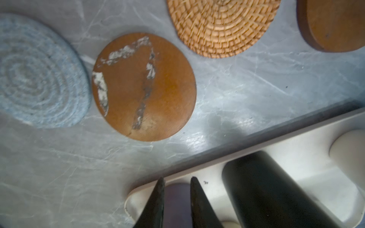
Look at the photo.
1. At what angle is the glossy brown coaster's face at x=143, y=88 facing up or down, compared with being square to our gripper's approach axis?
up by 3 degrees
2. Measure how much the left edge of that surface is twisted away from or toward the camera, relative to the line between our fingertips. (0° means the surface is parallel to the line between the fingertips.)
toward by 4 degrees
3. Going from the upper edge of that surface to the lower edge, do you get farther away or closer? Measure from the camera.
farther away
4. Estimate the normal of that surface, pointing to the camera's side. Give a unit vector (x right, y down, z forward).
(0.10, 0.41, -0.90)
